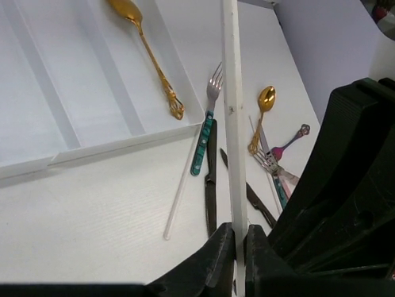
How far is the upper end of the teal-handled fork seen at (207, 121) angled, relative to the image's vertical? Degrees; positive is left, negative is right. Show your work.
Ends: upper (220, 63); lower (195, 175)
Result: -13
